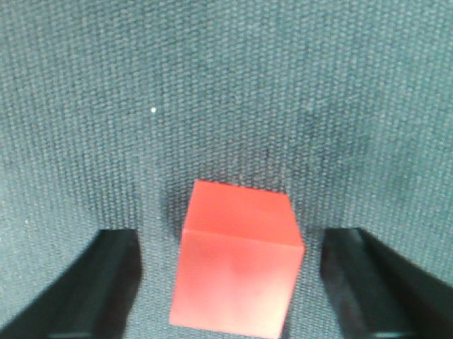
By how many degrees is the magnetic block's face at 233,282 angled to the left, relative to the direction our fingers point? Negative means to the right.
4
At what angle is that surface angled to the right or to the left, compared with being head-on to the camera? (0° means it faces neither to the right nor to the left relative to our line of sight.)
3° left.
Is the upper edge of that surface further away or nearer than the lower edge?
Nearer.
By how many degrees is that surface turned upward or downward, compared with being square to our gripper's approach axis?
2° down.
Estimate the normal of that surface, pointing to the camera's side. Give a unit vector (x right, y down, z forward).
[-0.06, 0.43, -0.90]
